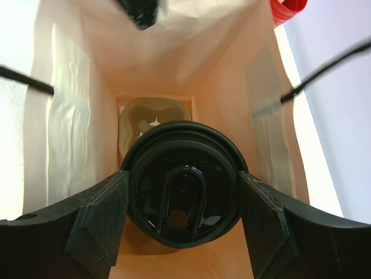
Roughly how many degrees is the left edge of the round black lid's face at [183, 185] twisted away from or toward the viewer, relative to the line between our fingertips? 0°
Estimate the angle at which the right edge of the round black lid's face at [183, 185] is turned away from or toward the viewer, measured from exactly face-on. 0°
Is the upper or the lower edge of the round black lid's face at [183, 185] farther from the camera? lower
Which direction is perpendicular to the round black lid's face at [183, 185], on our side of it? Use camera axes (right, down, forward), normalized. [0.01, 0.17, -0.99]
